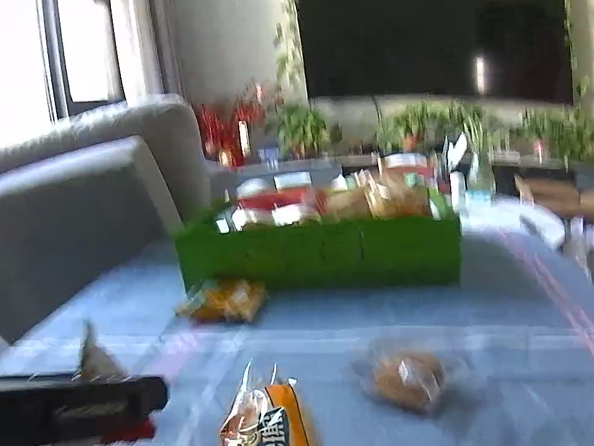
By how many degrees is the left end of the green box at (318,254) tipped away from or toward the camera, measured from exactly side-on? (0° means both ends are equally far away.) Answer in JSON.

{"direction": "away", "degrees": 7}

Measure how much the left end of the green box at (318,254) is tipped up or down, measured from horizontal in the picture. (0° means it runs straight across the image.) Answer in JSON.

{"direction": "none", "degrees": 0}

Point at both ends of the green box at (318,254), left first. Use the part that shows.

(175,258) and (461,258)

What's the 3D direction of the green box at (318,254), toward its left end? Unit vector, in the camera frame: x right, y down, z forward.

x=-0.99, y=0.02, z=0.16

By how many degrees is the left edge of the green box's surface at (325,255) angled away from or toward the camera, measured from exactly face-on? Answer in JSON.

{"direction": "away", "degrees": 5}

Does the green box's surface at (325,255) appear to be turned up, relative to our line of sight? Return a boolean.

False

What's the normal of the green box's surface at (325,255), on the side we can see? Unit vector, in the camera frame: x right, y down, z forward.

x=-0.13, y=0.20, z=-0.97

